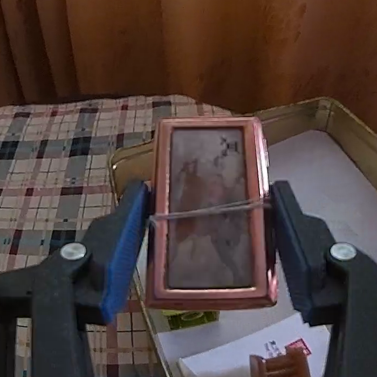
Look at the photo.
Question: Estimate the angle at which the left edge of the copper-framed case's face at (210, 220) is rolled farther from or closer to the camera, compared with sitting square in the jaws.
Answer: 1° farther

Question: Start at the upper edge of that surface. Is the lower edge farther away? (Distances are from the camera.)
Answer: no

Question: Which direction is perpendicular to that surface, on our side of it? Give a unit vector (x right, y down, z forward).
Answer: [-0.05, -0.38, -0.92]

